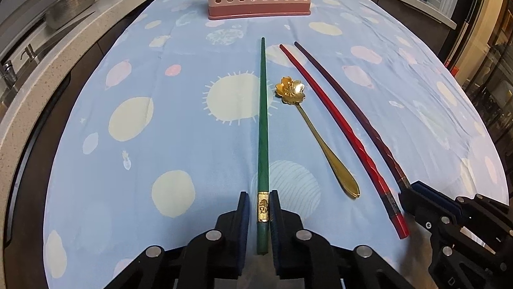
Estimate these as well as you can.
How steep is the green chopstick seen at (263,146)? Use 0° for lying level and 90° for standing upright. 1 degree
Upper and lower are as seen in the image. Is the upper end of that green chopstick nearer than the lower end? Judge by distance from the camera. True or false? false
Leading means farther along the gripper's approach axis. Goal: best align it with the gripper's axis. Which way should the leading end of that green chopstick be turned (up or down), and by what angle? turn it 43 degrees down
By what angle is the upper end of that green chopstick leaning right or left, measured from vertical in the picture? 0 degrees
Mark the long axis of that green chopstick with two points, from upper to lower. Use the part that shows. (263,37) and (262,254)
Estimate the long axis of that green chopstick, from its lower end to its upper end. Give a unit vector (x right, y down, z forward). x=0.02, y=-0.85, z=0.53
